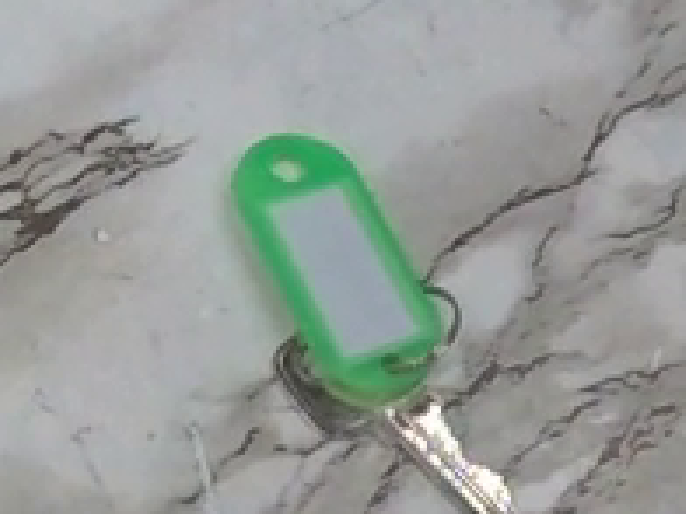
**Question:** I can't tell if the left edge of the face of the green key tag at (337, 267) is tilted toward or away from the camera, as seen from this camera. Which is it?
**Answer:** toward

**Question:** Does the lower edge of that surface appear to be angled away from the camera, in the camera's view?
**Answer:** no

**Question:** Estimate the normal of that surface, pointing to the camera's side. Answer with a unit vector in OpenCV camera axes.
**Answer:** x=0.16, y=-0.50, z=-0.85

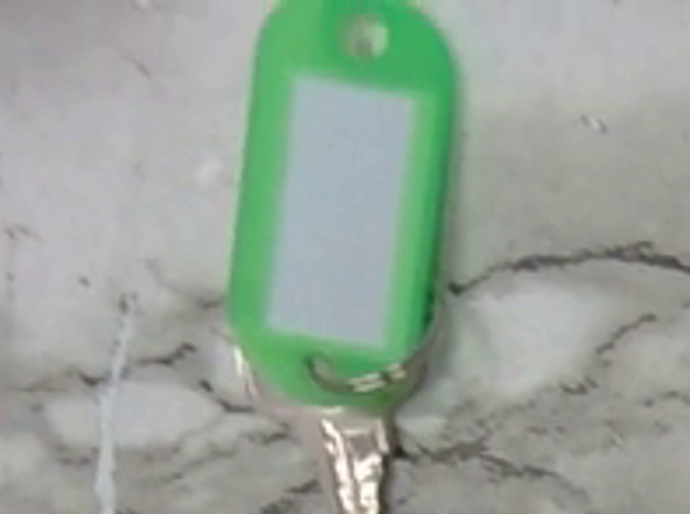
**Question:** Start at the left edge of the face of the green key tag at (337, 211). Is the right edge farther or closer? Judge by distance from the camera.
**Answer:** closer

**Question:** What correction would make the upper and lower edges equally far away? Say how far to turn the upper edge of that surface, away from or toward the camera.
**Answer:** turn it toward the camera by 20 degrees

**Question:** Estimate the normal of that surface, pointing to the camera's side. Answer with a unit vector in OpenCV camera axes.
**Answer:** x=-0.36, y=-0.30, z=-0.89

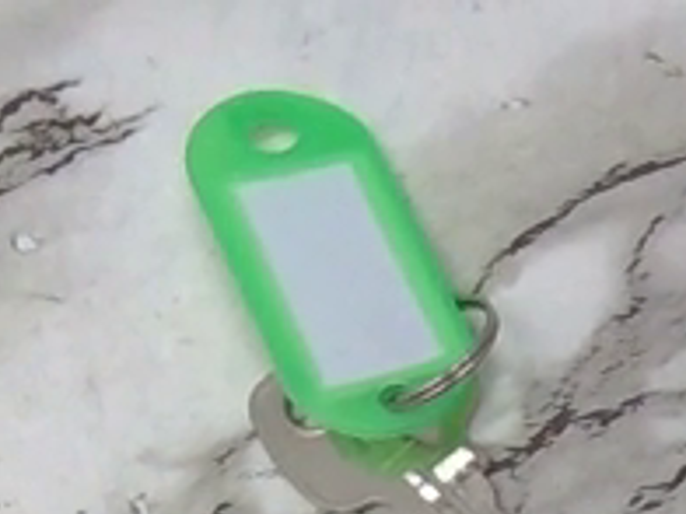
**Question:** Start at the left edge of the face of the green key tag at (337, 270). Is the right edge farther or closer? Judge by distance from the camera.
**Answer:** closer

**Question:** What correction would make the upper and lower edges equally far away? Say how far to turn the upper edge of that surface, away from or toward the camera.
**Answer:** turn it toward the camera by 41 degrees

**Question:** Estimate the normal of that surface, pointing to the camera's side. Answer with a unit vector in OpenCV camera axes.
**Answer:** x=-0.12, y=-0.65, z=-0.75

